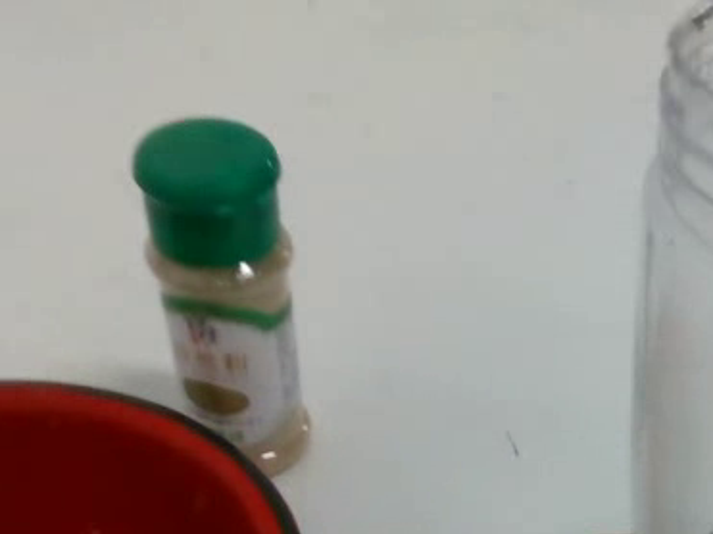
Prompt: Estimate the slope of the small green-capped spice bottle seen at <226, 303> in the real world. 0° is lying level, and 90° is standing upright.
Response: 86°

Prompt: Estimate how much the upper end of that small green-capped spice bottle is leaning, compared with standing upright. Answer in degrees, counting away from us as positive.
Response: 2

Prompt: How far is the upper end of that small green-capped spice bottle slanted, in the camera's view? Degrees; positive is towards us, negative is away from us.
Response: 34

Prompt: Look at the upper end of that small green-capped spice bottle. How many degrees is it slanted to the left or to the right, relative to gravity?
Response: 3° left

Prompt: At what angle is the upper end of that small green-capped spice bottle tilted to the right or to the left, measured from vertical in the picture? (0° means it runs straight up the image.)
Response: 12° left

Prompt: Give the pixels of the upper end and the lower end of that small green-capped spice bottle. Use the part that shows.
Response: <187, 120> and <263, 475>

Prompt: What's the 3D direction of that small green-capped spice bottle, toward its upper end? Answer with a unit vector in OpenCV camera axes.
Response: (-0.08, -0.84, -0.53)

